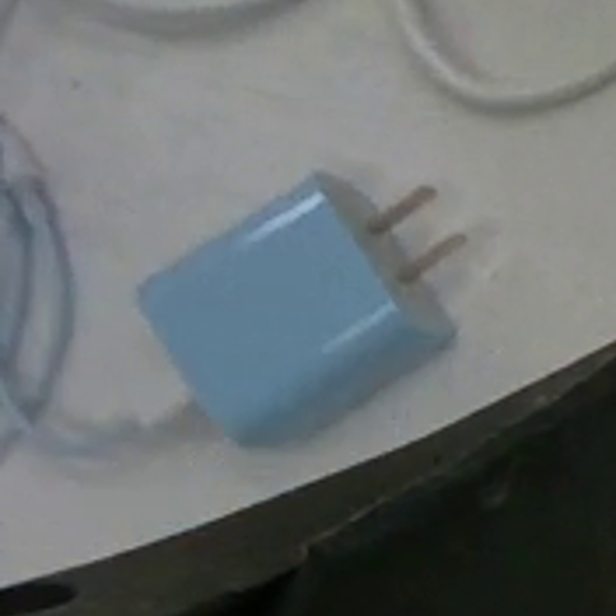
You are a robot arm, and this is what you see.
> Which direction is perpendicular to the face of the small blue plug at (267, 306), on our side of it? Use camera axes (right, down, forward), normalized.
(-0.43, -0.14, -0.89)
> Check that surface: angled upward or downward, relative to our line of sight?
Up.
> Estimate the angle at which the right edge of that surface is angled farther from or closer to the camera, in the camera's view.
Closer by 27 degrees.
